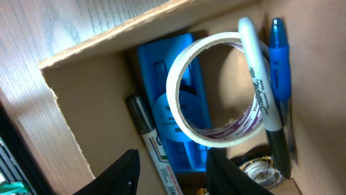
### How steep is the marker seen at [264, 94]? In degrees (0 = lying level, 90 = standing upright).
6 degrees

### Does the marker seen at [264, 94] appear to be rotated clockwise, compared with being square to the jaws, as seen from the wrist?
no

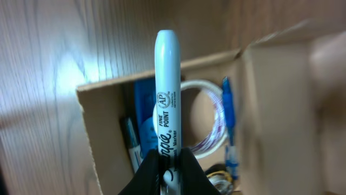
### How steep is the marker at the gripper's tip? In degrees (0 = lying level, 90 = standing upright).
1 degree

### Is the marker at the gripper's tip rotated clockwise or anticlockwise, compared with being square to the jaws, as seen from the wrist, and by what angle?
anticlockwise by 1 degree

